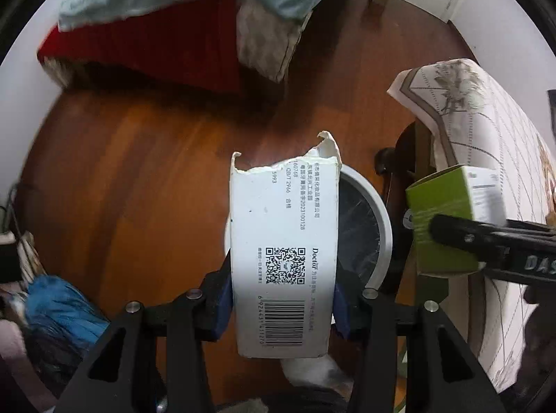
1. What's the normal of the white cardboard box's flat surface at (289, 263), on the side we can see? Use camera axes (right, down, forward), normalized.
(-0.04, -0.06, -1.00)
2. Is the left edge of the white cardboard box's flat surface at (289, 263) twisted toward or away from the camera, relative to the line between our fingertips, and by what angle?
2° away from the camera.
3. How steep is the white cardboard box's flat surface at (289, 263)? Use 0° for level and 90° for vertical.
10°.
